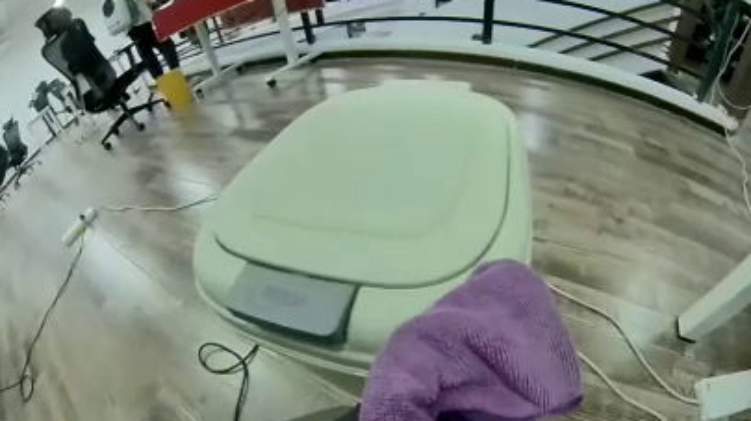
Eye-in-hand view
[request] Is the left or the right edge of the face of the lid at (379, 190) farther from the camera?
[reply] left
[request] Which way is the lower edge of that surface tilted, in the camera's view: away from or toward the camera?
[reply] toward
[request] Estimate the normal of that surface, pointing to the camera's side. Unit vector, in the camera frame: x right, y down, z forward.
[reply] (-0.14, -0.74, -0.66)
